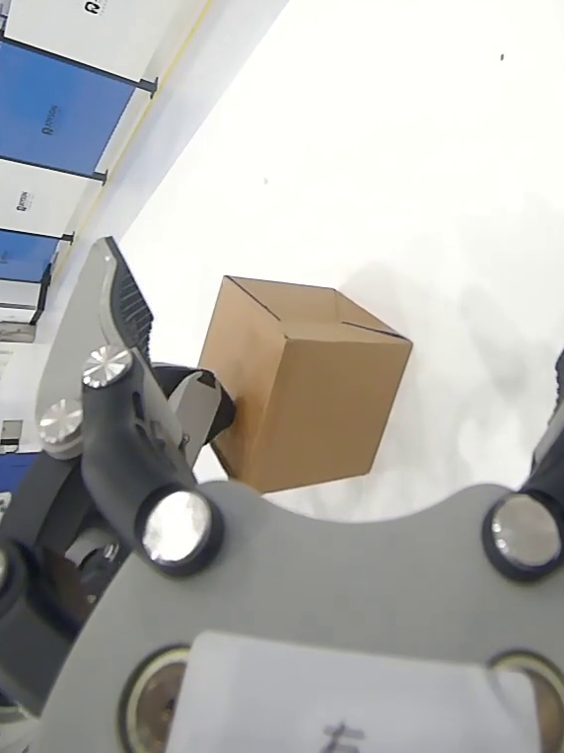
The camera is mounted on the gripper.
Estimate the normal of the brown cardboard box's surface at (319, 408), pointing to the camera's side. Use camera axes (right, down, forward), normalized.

[0.40, 0.49, -0.77]

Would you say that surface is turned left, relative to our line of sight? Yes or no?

no

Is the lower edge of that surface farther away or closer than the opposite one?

farther away

